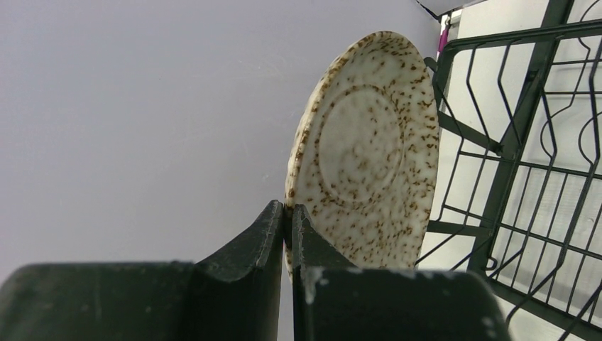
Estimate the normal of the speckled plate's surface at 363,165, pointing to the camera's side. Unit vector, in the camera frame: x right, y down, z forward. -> x=0.53, y=0.20, z=-0.82
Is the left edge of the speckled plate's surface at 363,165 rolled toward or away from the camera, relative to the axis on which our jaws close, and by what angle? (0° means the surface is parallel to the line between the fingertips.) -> 32 degrees toward the camera
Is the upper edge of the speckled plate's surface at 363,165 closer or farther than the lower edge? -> closer
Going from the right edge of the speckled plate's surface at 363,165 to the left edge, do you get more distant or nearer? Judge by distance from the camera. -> nearer
